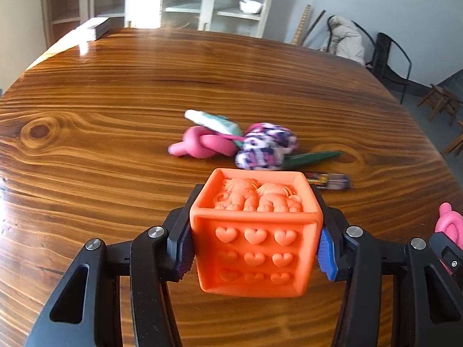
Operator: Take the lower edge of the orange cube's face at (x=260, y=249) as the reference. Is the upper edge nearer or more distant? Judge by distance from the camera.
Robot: nearer
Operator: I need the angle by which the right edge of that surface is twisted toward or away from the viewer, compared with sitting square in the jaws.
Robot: 0 deg
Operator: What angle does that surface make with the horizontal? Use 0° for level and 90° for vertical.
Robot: 56 deg
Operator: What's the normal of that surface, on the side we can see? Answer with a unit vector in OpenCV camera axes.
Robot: x=-0.10, y=0.31, z=-0.95
